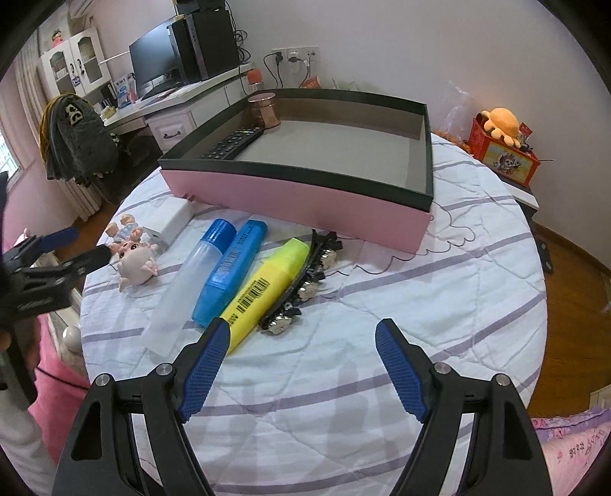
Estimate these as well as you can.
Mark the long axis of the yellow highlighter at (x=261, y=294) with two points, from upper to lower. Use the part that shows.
(x=301, y=240) and (x=221, y=347)
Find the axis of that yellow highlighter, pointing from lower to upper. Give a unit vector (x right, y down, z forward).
(0.53, -0.72, 0.44)
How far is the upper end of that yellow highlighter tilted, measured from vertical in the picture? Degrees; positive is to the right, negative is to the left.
37
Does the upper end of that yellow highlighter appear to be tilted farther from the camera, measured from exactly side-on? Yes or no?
Yes.
